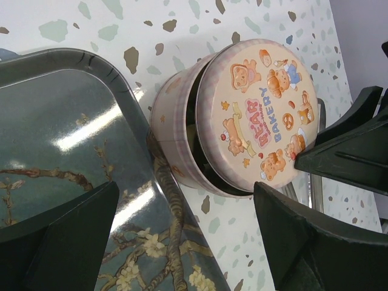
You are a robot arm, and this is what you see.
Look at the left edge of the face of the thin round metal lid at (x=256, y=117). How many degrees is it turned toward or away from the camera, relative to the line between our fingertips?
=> toward by 29°
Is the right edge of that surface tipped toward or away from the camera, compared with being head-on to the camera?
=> away
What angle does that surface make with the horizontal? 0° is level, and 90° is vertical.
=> 4°
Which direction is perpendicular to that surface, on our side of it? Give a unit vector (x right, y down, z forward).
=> (0.48, 0.01, -0.88)
